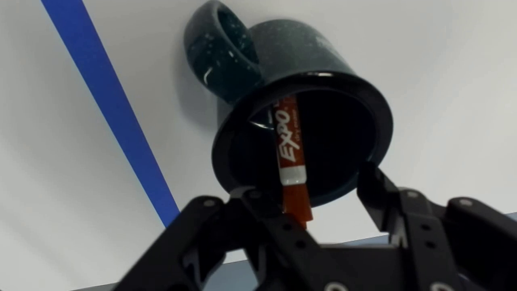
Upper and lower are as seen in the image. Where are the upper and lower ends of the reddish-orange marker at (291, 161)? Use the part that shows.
(284, 96) and (299, 228)
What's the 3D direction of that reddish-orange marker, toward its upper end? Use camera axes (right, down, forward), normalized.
(-0.11, -0.99, 0.07)
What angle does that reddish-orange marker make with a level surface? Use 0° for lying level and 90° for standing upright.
44°
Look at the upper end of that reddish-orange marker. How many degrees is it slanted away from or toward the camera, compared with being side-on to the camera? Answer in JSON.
{"direction": "none", "degrees": 0}
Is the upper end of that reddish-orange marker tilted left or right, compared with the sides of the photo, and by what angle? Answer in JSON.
{"direction": "left", "degrees": 7}
